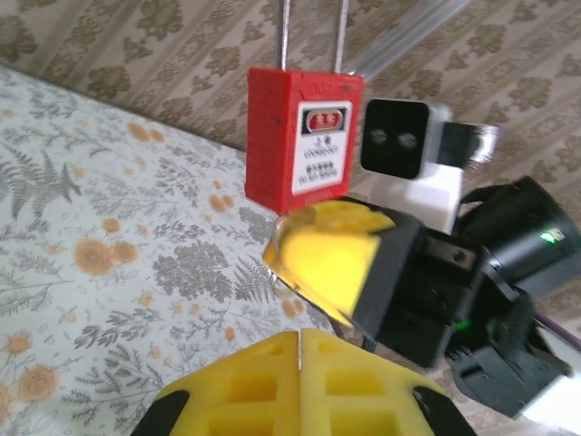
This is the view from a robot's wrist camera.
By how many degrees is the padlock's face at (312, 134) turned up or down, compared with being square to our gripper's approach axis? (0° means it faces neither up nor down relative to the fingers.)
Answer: 5° down.
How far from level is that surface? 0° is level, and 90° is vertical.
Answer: 55°.
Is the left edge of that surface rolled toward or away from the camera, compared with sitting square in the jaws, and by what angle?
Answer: 42° toward the camera.
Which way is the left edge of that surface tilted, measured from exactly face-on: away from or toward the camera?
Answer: Toward the camera.
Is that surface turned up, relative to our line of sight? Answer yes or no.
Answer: No.
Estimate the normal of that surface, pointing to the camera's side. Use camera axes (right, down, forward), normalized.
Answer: x=0.66, y=0.38, z=-0.65
